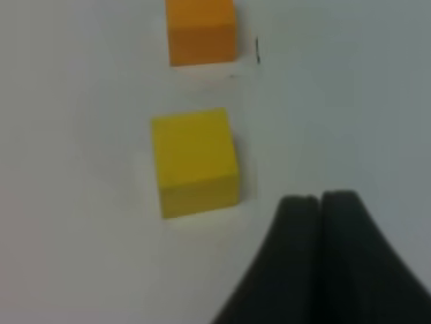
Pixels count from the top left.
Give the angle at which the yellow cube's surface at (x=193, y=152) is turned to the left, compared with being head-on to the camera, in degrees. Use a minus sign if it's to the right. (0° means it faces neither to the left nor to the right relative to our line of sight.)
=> -2
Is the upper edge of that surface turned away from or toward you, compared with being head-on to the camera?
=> Away.
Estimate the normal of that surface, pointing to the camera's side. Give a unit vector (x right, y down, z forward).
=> (0.06, -0.45, -0.89)
